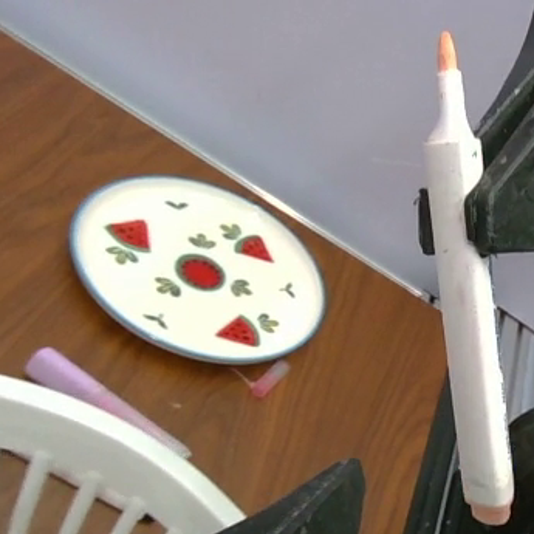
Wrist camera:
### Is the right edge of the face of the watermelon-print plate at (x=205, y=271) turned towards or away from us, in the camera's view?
Away

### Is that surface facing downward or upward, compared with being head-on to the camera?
Up

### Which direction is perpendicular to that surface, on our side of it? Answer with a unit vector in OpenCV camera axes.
x=0.35, y=-0.65, z=-0.67

